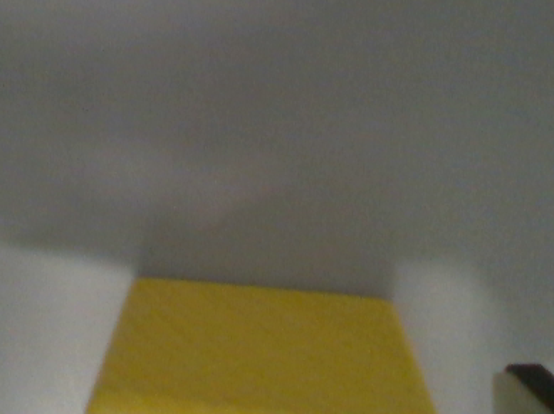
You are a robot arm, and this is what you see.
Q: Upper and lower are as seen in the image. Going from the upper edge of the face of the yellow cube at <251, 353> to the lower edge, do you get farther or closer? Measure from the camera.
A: Closer.
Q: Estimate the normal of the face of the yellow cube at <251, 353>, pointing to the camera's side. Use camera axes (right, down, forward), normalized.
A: (0.08, -0.96, -0.25)
